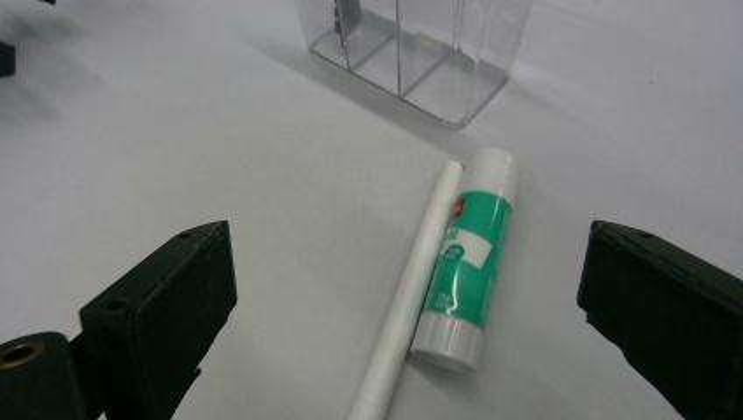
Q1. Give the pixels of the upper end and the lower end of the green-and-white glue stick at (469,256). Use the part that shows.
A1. (496,149) and (442,365)

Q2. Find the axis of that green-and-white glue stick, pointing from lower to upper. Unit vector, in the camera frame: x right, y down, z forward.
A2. x=0.34, y=-0.83, z=0.44

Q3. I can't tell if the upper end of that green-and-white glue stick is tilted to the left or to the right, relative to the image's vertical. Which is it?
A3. to the right

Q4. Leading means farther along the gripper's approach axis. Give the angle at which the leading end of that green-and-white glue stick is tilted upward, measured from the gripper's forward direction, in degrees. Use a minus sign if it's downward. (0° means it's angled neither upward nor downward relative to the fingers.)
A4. 44

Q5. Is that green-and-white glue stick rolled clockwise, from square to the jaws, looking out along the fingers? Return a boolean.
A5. true

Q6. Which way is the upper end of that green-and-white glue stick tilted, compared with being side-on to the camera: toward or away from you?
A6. away from me

